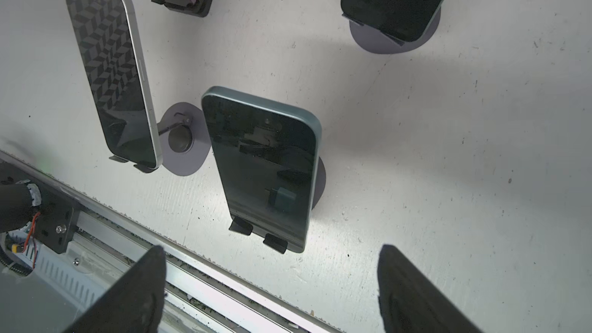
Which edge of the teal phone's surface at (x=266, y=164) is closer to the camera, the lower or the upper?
The upper edge

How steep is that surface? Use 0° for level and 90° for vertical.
44 degrees

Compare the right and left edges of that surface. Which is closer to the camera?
The right edge

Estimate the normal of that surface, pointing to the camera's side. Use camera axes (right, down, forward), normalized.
[-0.28, 0.73, -0.62]

